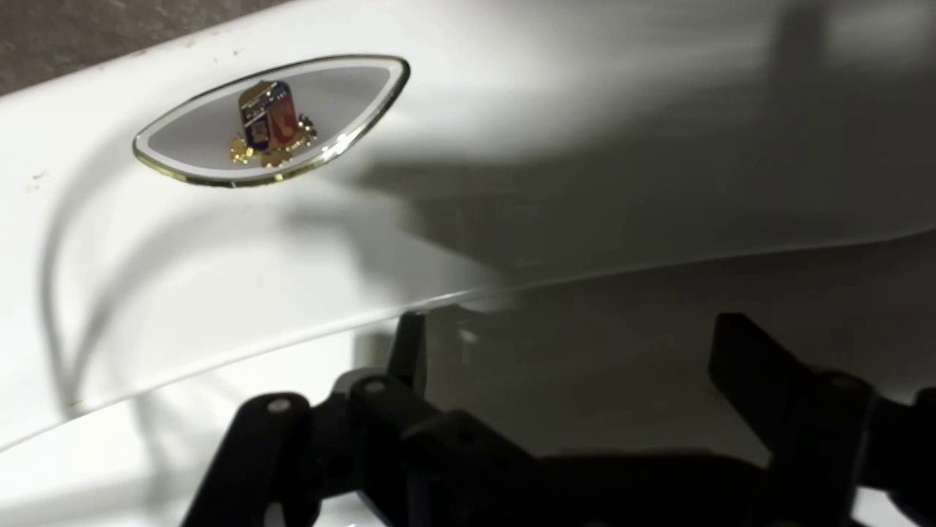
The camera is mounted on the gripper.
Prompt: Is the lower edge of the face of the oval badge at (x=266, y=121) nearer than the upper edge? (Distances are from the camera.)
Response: Yep.

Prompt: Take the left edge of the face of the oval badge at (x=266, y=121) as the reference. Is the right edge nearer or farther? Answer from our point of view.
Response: Nearer.

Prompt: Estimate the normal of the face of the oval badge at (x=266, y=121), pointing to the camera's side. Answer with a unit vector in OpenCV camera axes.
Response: [-0.11, -0.11, -0.99]

